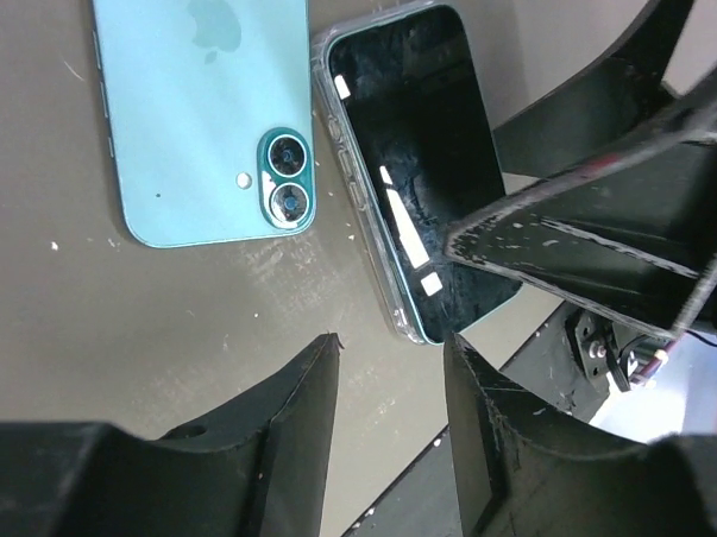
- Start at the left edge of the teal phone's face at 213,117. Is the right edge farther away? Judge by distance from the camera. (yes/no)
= yes
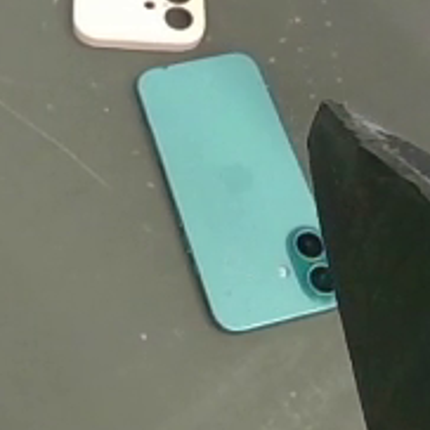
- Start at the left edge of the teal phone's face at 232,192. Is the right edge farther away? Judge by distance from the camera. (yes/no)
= yes
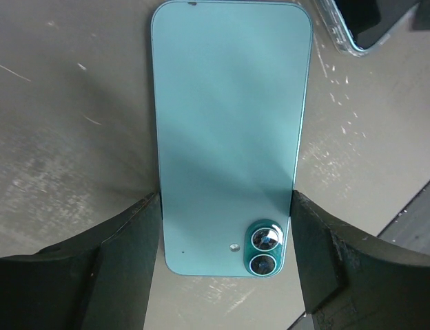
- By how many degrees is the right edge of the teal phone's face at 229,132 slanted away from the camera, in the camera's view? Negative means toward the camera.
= 3
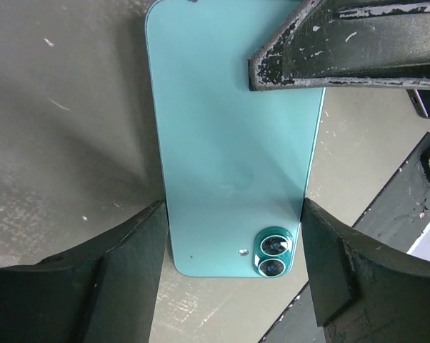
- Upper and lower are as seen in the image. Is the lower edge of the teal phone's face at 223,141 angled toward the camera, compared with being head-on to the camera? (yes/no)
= no
